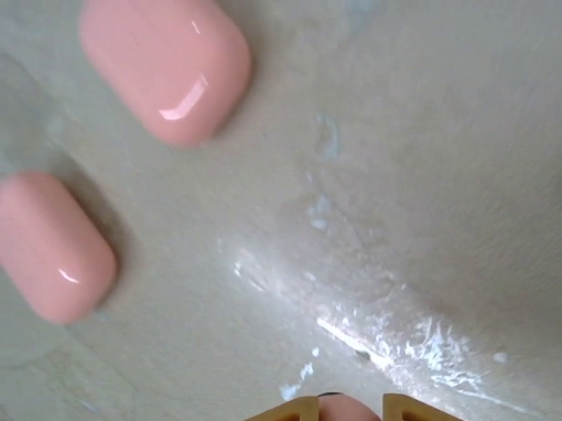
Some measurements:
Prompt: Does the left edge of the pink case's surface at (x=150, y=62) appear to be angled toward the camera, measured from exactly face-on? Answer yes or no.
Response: no

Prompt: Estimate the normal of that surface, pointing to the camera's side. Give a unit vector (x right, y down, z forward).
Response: x=-0.47, y=0.07, z=-0.88

